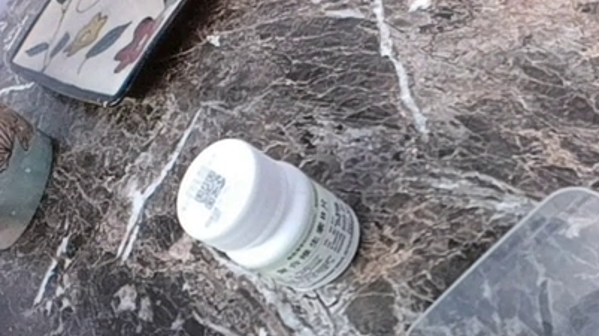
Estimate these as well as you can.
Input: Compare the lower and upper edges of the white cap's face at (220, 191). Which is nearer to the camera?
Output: lower
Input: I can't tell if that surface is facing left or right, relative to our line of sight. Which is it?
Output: left
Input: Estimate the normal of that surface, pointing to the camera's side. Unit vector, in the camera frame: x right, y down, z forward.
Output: [-0.52, -0.39, -0.76]
